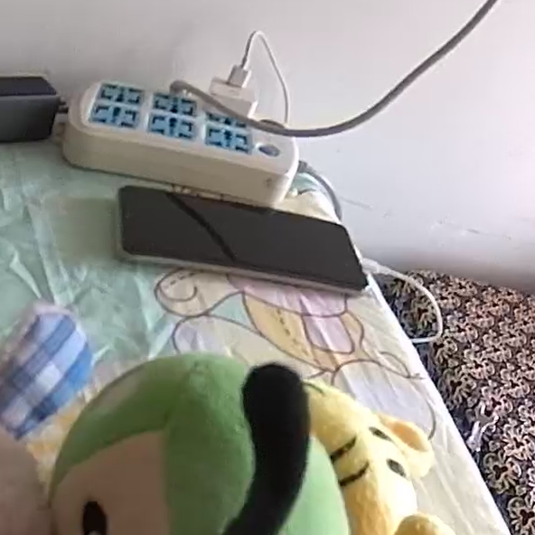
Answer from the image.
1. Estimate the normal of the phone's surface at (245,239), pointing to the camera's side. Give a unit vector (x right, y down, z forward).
x=0.34, y=-0.75, z=-0.56
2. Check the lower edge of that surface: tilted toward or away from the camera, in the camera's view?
toward the camera
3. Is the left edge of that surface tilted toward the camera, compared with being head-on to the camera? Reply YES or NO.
YES
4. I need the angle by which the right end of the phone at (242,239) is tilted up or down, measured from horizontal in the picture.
down by 12 degrees
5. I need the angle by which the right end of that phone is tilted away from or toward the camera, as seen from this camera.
away from the camera by 15 degrees
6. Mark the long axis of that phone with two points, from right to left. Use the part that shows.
(371,269) and (113,216)
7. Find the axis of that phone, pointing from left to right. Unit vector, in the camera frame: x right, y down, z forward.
x=0.93, y=0.20, z=0.29
